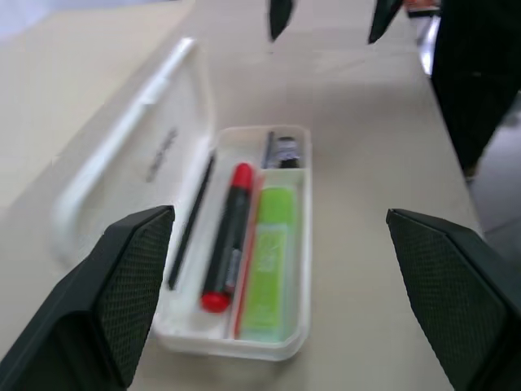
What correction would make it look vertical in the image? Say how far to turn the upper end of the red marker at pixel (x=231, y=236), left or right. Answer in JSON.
{"turn": "left", "degrees": 12}
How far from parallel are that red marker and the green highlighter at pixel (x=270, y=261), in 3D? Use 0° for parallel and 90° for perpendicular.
4°
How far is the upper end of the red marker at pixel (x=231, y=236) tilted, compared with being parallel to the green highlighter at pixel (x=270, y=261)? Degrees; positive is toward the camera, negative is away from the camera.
-4
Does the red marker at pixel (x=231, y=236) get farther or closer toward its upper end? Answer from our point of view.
farther
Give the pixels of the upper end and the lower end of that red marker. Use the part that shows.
(x=246, y=163) and (x=215, y=312)
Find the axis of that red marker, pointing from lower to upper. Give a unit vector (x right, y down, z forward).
[0.11, -0.72, 0.69]
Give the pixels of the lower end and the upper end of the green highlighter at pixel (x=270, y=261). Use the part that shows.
(x=260, y=341) and (x=279, y=187)
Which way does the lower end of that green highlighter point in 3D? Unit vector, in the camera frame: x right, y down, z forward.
[-0.13, 0.76, -0.63]
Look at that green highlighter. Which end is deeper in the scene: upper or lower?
upper
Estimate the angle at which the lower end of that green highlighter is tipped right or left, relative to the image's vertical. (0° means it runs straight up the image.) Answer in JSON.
{"direction": "left", "degrees": 7}
